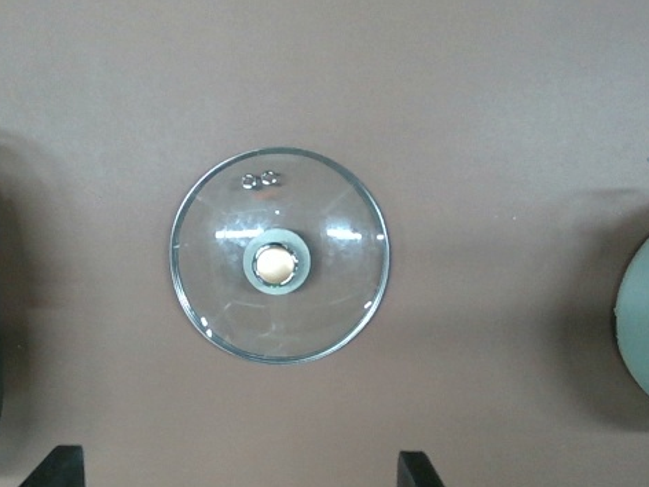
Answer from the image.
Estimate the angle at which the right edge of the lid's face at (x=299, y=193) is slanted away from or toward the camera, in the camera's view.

0°

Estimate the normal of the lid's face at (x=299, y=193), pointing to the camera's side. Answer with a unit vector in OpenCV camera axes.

[0.05, 0.09, -0.99]

